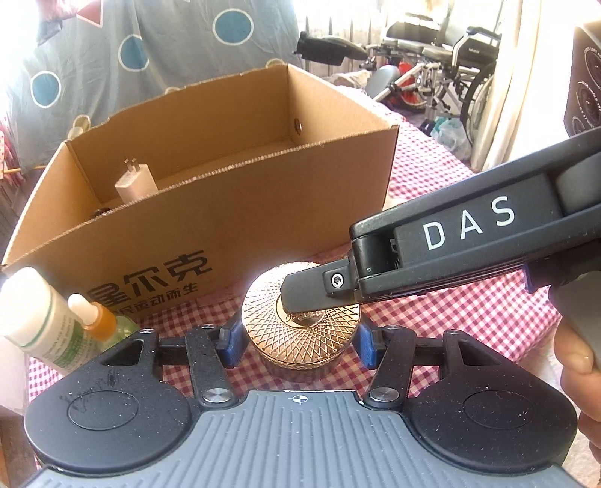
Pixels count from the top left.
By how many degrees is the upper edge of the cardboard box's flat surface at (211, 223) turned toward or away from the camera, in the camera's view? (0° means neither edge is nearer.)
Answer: Toward by 41°
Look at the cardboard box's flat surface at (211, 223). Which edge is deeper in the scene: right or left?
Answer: Right
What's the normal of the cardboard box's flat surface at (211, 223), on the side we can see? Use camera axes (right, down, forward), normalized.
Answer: (0.38, 0.70, -0.61)
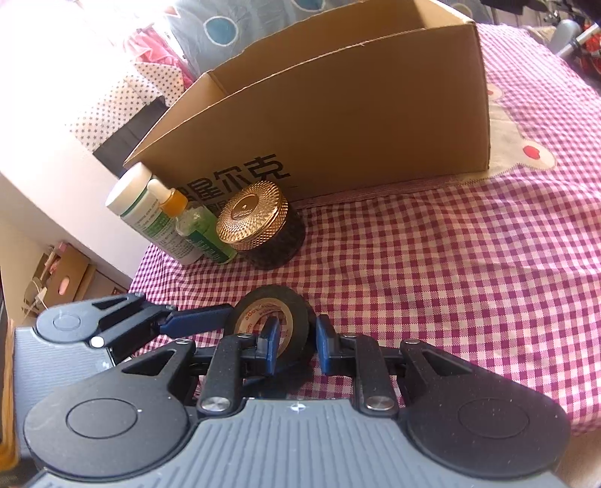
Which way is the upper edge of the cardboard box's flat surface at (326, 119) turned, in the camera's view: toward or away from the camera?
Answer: Toward
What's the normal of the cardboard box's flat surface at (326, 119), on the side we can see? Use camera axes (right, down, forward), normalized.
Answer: (-0.18, 0.84, -0.51)
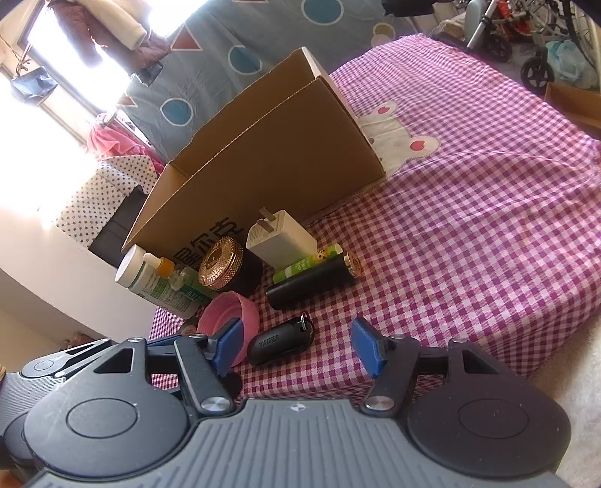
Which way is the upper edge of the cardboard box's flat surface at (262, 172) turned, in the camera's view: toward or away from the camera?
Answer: Toward
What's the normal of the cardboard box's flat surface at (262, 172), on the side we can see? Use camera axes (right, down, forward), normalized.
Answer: (0.04, 0.74, -0.67)
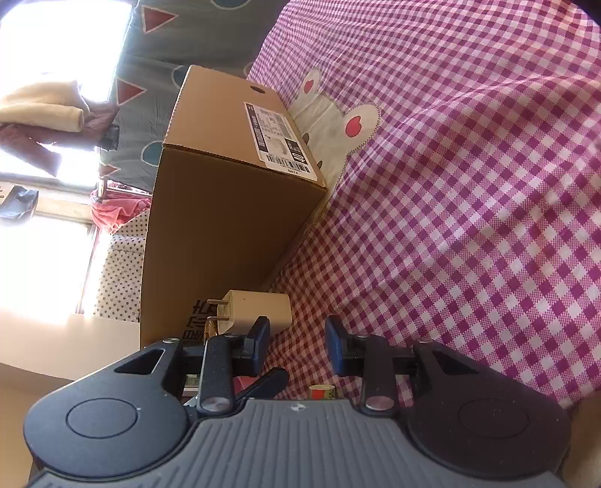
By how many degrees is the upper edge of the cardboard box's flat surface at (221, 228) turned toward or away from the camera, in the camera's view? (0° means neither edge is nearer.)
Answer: Toward by 45°
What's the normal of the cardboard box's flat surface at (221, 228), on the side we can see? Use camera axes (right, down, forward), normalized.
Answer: (0.27, 0.74, -0.61)
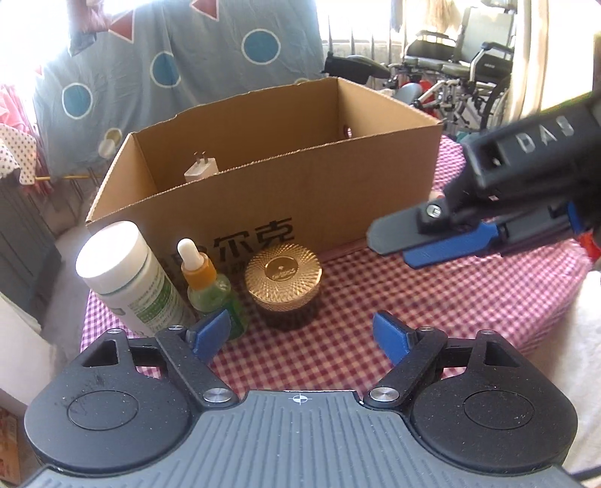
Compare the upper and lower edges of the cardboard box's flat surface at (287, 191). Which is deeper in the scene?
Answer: Lower
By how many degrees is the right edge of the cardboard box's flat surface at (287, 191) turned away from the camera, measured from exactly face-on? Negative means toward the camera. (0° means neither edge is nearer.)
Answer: 20
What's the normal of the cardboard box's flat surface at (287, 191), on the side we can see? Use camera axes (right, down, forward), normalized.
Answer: (0.33, 0.64, -0.69)
